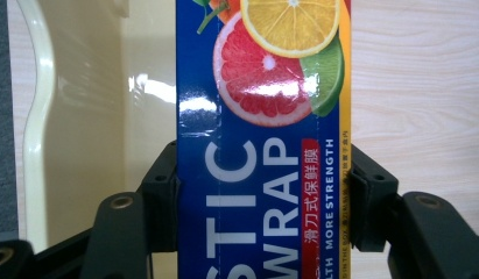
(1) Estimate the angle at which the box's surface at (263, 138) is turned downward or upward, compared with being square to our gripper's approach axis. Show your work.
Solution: Normal (right, down, forward): x=0.04, y=-0.01, z=-1.00
Fingers: x=-0.03, y=-0.30, z=0.95
Result: 18 degrees up.
